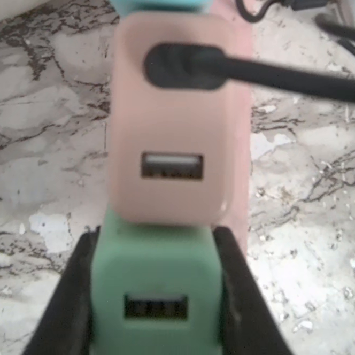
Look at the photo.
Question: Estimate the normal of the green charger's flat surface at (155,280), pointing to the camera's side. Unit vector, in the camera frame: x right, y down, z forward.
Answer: [0.10, 0.34, -0.93]

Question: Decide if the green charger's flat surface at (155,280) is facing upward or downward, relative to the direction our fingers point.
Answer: Up

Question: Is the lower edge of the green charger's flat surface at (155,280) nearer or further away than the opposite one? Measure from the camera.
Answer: Further away

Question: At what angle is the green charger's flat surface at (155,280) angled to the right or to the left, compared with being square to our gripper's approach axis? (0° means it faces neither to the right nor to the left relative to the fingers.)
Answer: 1° right

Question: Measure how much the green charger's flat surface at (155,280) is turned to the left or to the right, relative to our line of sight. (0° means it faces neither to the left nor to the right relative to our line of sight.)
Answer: 3° right

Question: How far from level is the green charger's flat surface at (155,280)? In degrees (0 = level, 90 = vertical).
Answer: 5°

